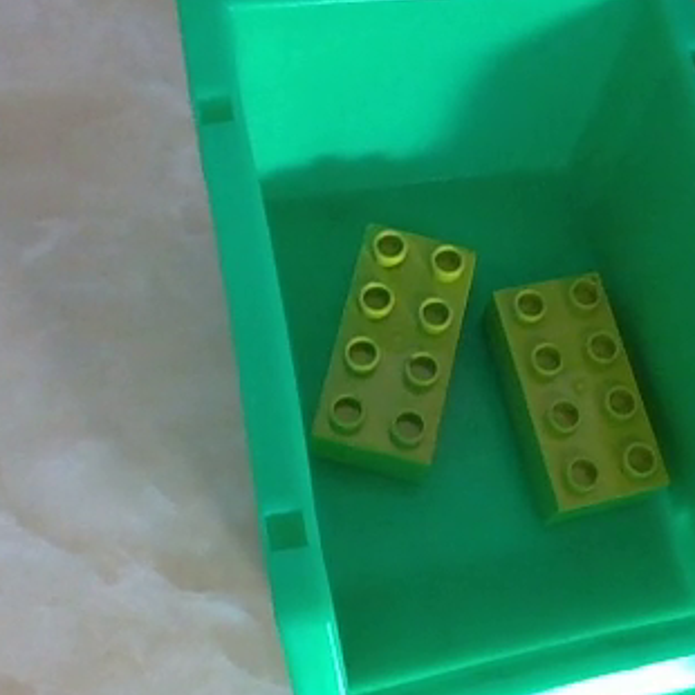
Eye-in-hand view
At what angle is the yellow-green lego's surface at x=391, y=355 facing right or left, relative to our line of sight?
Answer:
6° right.
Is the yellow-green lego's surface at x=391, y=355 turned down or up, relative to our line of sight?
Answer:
Up.
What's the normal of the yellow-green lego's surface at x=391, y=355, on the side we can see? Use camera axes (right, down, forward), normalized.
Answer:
[0.06, -0.36, -0.93]
